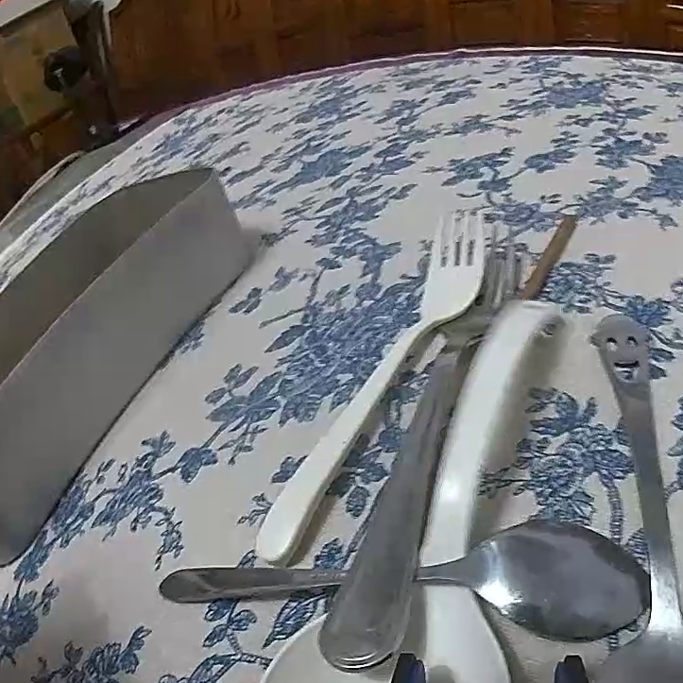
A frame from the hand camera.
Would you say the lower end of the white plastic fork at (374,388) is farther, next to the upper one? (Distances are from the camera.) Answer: no
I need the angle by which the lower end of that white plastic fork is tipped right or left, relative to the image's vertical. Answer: 35° left
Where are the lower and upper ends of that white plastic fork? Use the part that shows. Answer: (262,560) and (499,225)
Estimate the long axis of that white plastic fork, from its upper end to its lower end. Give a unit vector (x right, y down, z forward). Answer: [-0.50, 0.62, -0.60]
